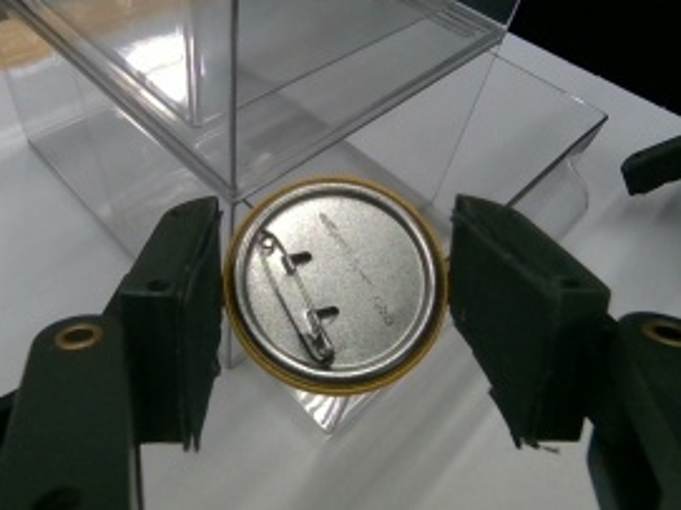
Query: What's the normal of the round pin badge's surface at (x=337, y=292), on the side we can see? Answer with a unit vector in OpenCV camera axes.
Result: (0.13, -0.29, -0.95)
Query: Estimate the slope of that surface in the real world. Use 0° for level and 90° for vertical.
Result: 20°
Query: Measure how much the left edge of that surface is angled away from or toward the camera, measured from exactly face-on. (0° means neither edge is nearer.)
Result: 7° toward
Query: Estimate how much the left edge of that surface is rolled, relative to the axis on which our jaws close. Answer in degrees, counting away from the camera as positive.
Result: -1
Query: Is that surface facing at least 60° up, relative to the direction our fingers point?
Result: nope
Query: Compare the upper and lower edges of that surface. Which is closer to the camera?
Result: lower
